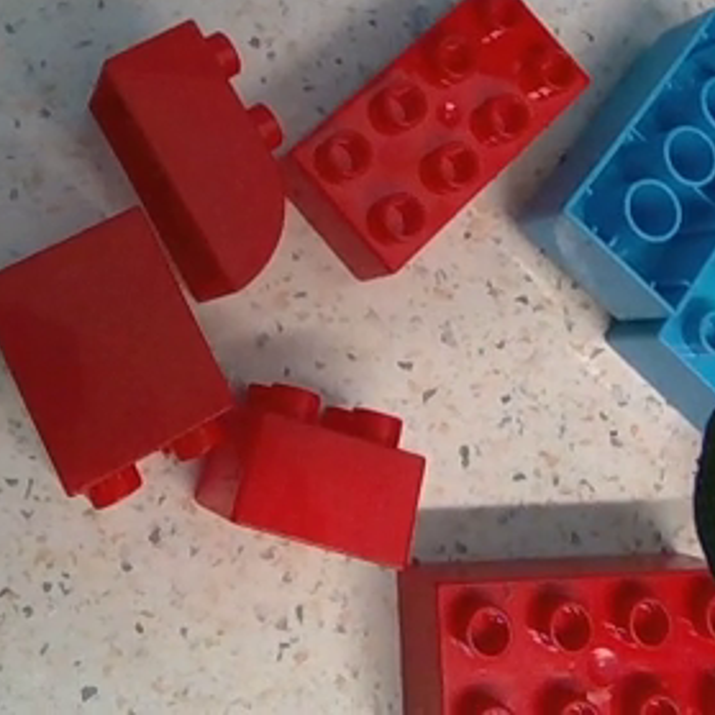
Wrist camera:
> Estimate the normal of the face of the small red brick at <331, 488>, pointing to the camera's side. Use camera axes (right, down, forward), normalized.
[0.34, 0.00, -0.94]
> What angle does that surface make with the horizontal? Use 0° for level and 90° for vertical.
1 degree
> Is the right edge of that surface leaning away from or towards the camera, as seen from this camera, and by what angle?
19 degrees away
